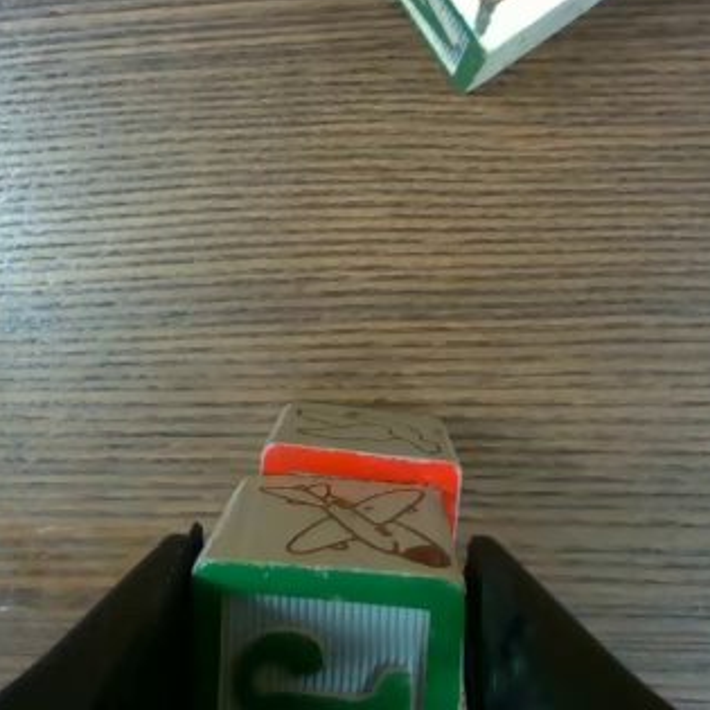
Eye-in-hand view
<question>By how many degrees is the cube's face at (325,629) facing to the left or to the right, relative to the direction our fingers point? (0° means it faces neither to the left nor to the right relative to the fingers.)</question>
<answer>0 degrees</answer>
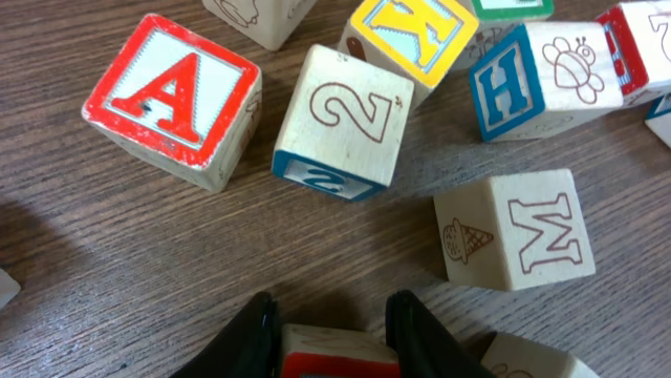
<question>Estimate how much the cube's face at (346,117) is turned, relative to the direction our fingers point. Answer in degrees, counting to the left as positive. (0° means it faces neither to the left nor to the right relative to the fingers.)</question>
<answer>-16</answer>
